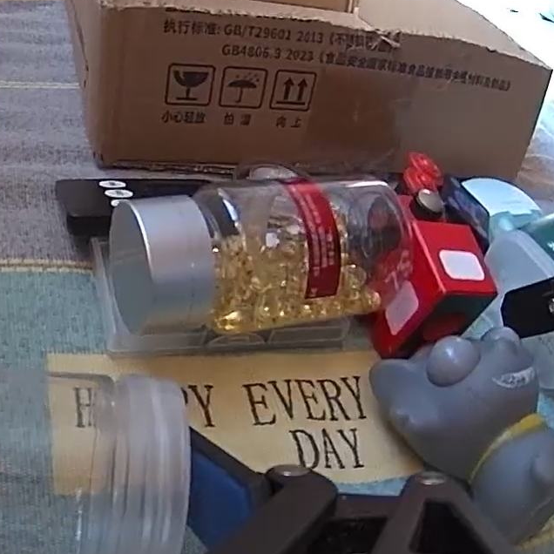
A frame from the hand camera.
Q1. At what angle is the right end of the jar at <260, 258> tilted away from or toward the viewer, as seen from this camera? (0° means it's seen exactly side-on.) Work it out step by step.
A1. Ends: right <408, 239>; left <110, 278>
Axis, left to right (right, down, forward): x=0.89, y=-0.12, z=0.45
Result: away by 27 deg

